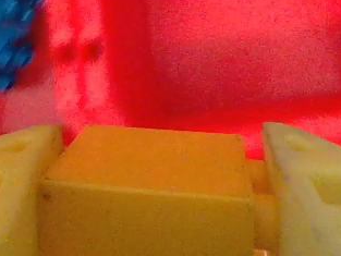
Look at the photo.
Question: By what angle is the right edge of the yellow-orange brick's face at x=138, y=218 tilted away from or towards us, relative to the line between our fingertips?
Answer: towards us by 5°

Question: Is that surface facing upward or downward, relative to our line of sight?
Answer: downward

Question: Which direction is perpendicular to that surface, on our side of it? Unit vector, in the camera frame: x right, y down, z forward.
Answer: x=-0.06, y=0.43, z=-0.90

